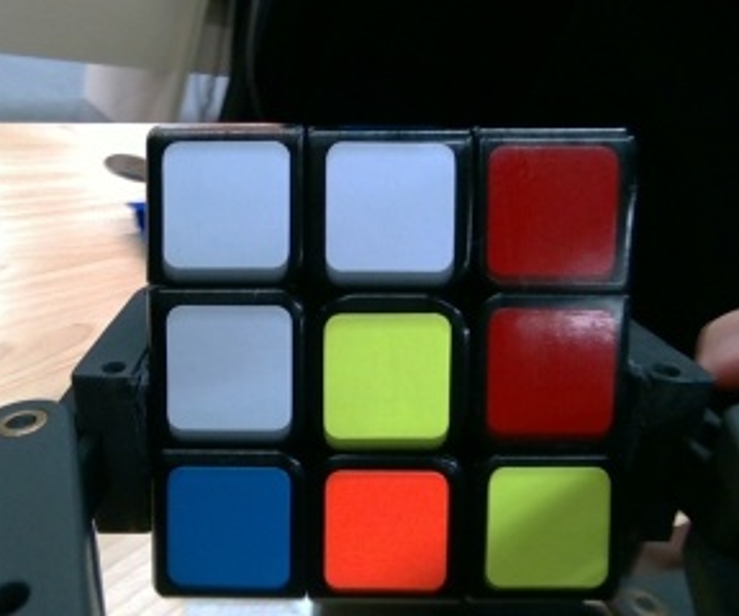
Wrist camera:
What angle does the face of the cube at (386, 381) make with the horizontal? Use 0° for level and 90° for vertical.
65 deg.
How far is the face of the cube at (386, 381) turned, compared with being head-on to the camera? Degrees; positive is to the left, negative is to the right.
-4
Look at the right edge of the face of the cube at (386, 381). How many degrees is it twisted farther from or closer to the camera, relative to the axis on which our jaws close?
5 deg closer to the camera.
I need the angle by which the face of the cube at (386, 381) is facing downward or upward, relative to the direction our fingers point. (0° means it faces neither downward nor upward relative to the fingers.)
11 deg upward.
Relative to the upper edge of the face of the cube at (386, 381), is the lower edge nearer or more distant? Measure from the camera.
More distant.
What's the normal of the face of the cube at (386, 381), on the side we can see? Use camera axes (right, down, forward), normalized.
[0.04, 0.11, -0.99]
